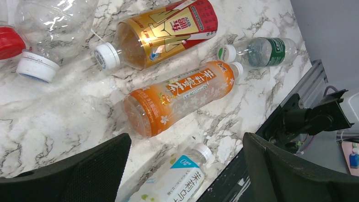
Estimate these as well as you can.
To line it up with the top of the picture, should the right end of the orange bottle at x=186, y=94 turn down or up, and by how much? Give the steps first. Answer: Ends: right x=242, y=65; left x=130, y=123
Result: turn it down by 27 degrees
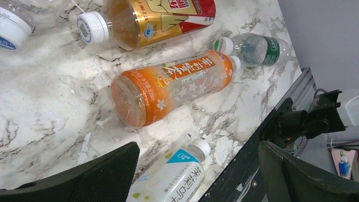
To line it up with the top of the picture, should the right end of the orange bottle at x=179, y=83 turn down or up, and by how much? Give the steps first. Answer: Ends: right x=240, y=61; left x=116, y=107
Result: turn it down by 21 degrees
